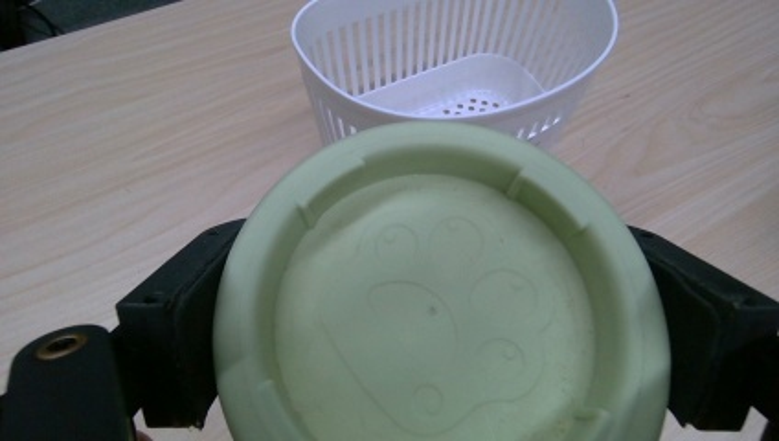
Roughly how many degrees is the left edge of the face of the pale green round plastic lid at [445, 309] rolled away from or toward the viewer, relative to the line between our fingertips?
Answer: 0°
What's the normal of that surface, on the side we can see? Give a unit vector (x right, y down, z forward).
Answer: x=-0.01, y=-0.30, z=-0.95
